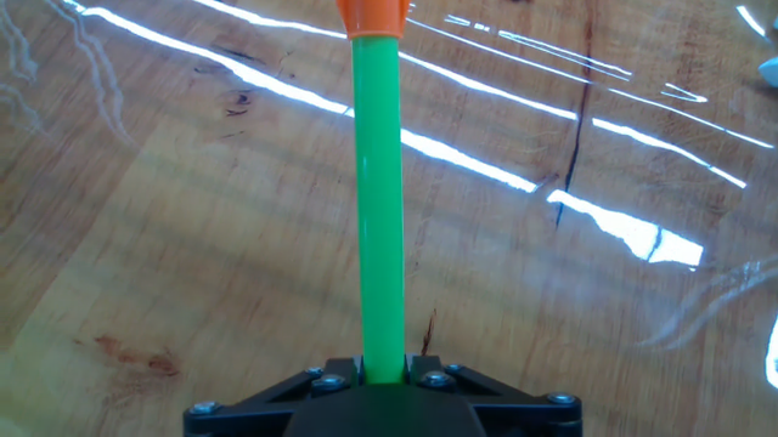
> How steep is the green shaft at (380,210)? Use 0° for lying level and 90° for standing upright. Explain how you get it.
Ends: upper (375,36); lower (386,383)
Axis, lower to upper (right, down, forward): x=-0.03, y=-0.99, z=-0.10
Up: x=0.07, y=-0.39, z=-0.92
Result: 28°
